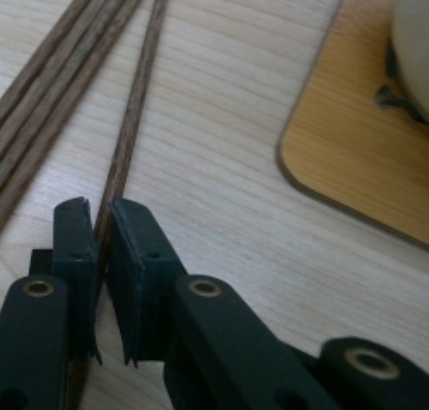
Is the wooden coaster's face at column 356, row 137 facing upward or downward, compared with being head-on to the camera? Up
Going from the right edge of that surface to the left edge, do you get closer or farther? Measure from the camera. Closer
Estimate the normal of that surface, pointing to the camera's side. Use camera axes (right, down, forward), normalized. [0.33, -0.29, -0.90]
